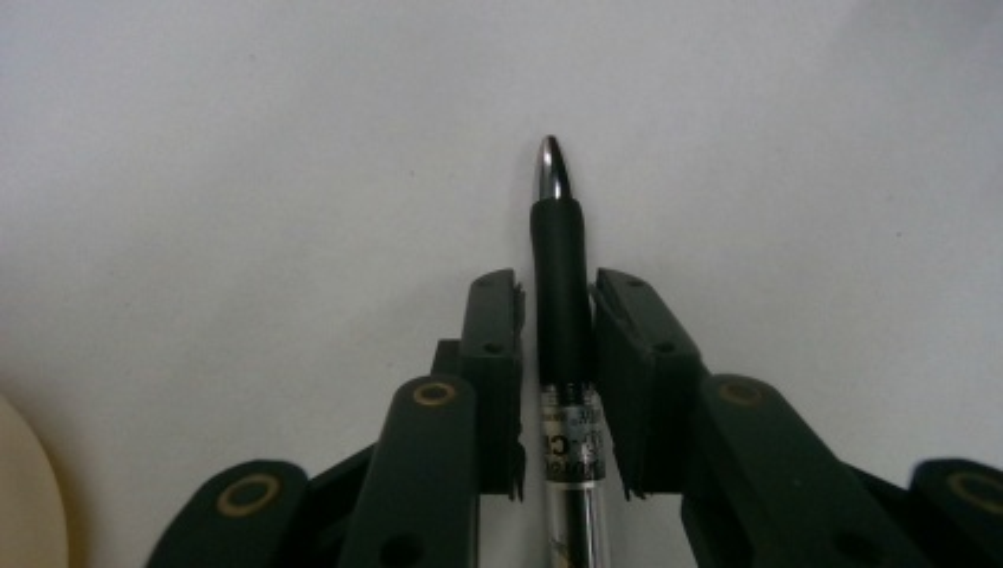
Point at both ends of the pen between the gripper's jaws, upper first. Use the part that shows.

[551, 137] and [580, 567]

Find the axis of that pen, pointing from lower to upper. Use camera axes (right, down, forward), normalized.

(-0.04, -0.97, 0.23)

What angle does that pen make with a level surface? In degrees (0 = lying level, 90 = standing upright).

1°

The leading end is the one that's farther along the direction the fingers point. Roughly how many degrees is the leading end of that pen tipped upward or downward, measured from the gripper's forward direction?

upward by 59°

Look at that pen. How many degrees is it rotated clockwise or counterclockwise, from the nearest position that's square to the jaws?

counterclockwise by 3°

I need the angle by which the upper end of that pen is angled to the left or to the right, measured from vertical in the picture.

to the left by 4°

